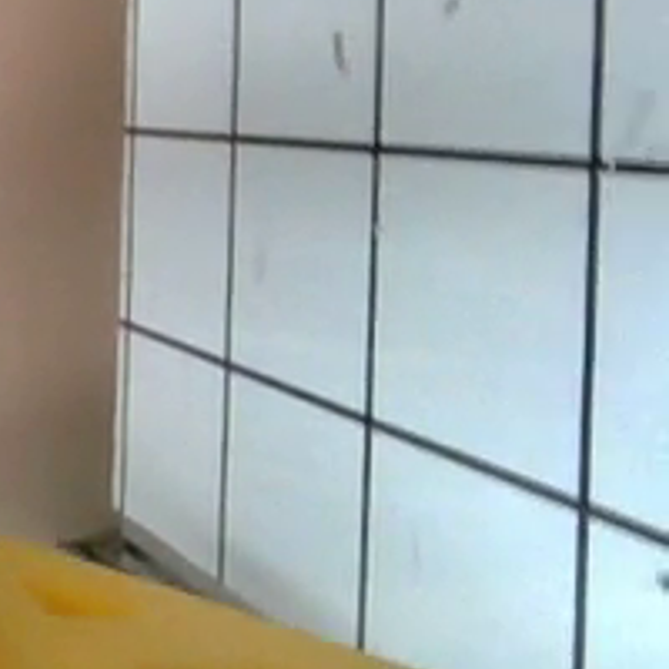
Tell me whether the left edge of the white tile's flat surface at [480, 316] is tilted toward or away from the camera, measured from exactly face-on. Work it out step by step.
Normal (right, down, forward): (-0.85, 0.03, -0.53)
Result: Away from the camera

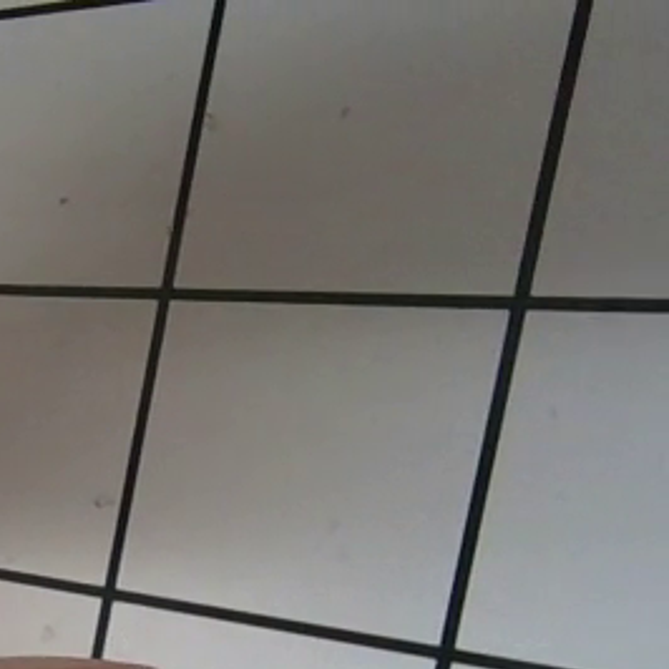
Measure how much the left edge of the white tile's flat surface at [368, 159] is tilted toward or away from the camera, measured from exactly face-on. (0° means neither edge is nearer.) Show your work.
Normal (right, down, forward): (-0.10, -0.27, -0.96)
Result: Away from the camera by 6°

